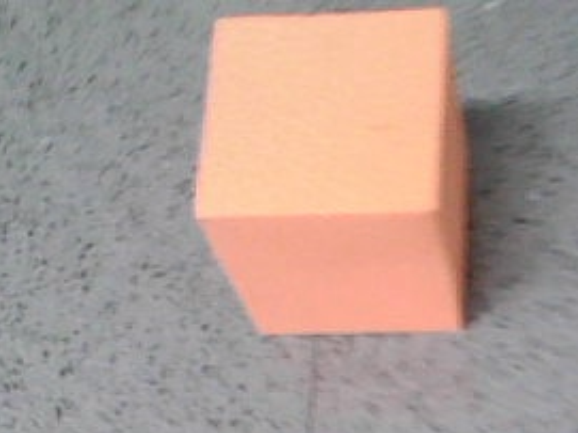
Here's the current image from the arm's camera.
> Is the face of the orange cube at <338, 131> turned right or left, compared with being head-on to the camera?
Left
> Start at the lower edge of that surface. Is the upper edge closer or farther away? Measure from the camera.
Farther away
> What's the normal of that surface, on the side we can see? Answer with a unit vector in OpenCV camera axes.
[-0.20, -0.57, -0.80]
